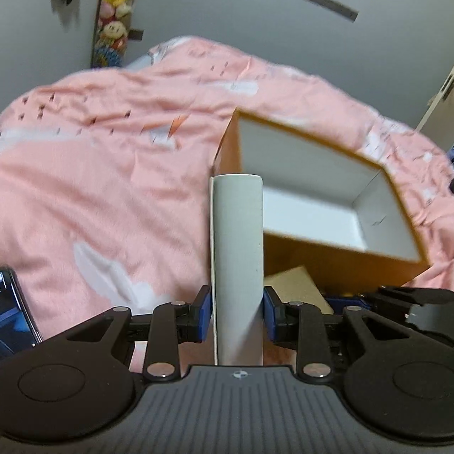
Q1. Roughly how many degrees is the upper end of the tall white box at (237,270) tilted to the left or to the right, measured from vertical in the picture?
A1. 0°

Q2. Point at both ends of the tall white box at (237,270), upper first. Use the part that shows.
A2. (237,174) and (238,366)

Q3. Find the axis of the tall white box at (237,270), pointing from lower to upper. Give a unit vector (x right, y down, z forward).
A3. [0.00, -1.00, -0.03]

